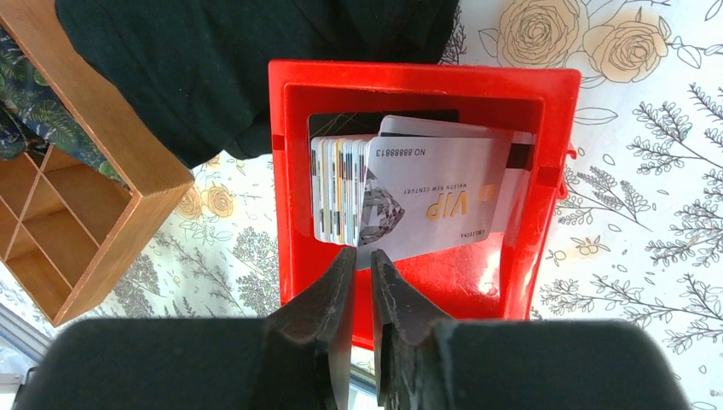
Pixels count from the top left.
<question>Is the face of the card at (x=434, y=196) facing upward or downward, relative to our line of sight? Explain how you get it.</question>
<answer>Normal (right, down, forward): (0.54, 0.30, -0.79)
Result: down</answer>
